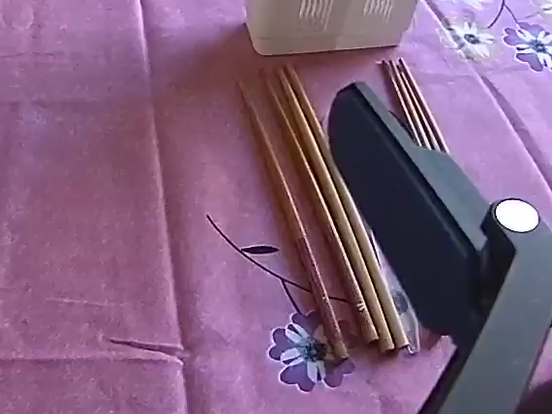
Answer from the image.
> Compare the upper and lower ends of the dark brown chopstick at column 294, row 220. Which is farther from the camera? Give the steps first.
Ends: lower column 343, row 358; upper column 239, row 81
Axis, upper to lower (right, down, forward): (0.31, 0.80, -0.51)
Result: upper
